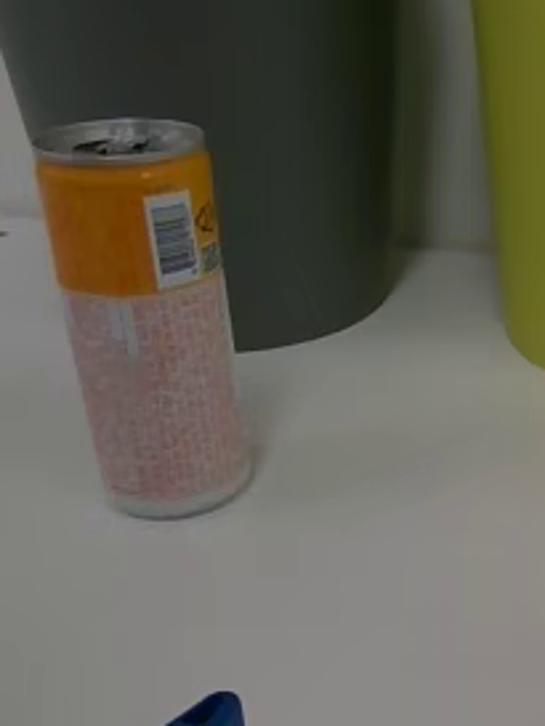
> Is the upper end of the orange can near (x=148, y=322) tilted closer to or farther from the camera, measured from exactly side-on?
Closer.
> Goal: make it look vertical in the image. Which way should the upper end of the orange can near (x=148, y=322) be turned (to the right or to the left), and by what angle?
Turn it 10° right.
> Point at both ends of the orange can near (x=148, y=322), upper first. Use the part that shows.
(x=112, y=120) and (x=183, y=514)
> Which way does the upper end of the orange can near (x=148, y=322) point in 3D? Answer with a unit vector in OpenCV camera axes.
(-0.10, -0.90, -0.42)
